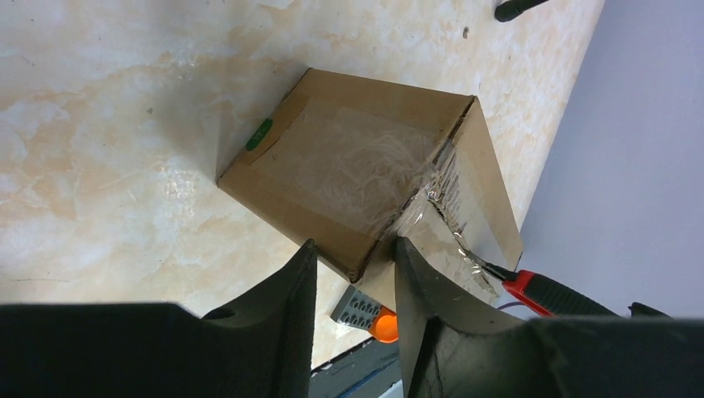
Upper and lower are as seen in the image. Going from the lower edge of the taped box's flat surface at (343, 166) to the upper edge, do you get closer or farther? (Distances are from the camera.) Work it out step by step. Normal (right, down, forward): [-0.47, -0.48, -0.74]
Result: farther
